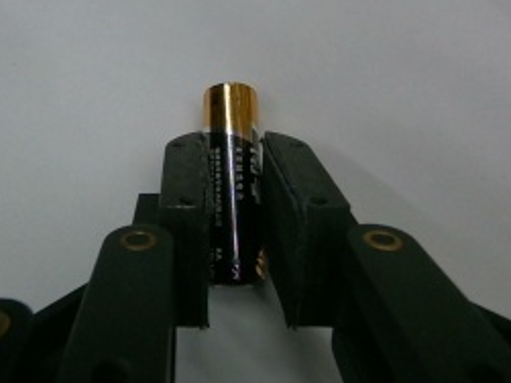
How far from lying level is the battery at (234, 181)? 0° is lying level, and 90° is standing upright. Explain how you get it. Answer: Ends: lower (237, 284); upper (231, 82)
Axis, upper to lower (right, down, forward): x=0.03, y=0.98, z=-0.20
Up: x=0.05, y=-0.28, z=-0.96
Result: 4 degrees.
